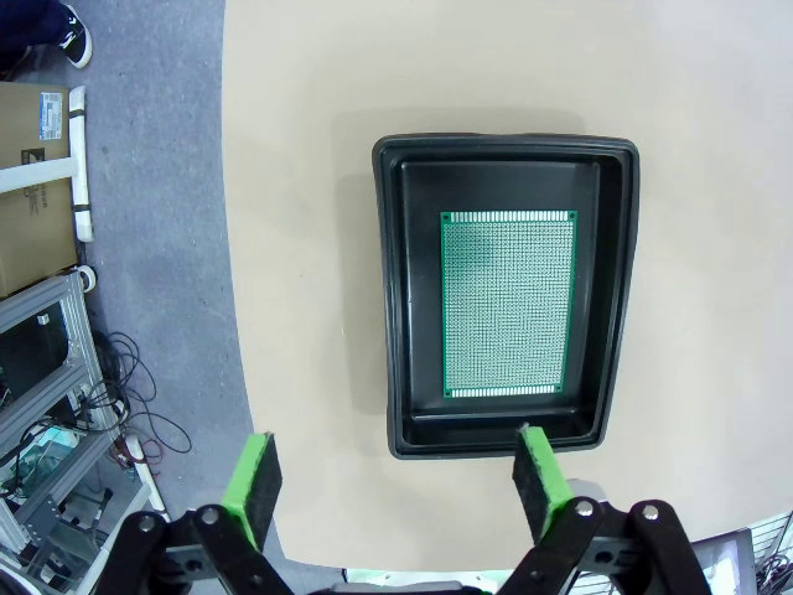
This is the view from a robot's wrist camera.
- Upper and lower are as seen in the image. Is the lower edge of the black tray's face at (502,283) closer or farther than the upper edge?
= farther
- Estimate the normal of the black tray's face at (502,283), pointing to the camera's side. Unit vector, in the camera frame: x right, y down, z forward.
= x=-0.05, y=0.34, z=-0.94
